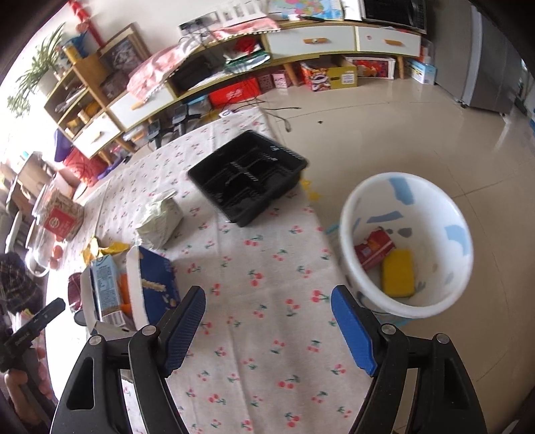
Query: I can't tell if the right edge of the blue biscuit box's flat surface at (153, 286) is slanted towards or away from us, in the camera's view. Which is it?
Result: away
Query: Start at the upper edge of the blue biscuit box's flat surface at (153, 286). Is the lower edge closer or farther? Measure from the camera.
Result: closer
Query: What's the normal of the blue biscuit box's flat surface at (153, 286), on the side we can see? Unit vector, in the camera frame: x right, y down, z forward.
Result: x=0.87, y=-0.49, z=-0.05
